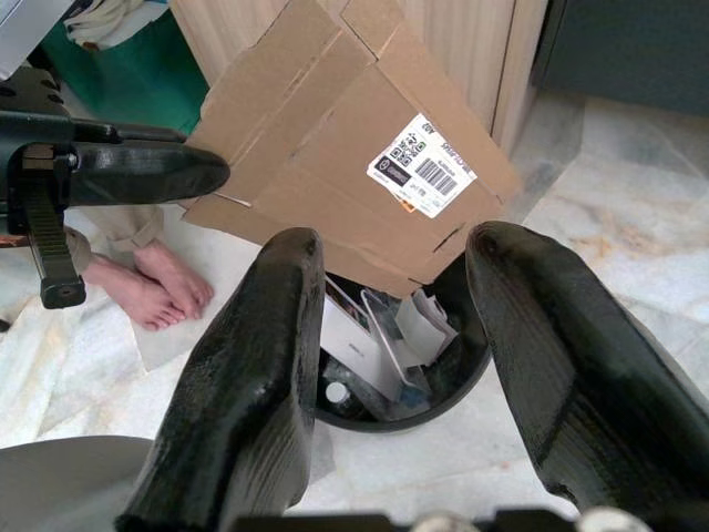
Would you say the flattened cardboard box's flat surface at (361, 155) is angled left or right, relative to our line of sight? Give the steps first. Normal (right, down, forward): (0.40, 0.75, -0.53)
Result: right
